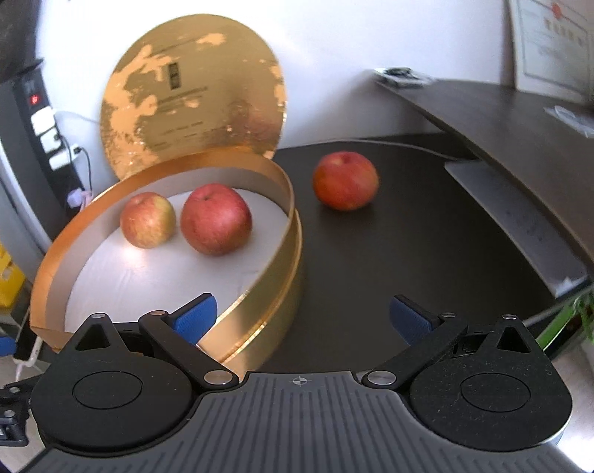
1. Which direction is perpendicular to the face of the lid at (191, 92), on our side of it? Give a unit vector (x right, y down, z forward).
(0.02, 0.38, -0.92)
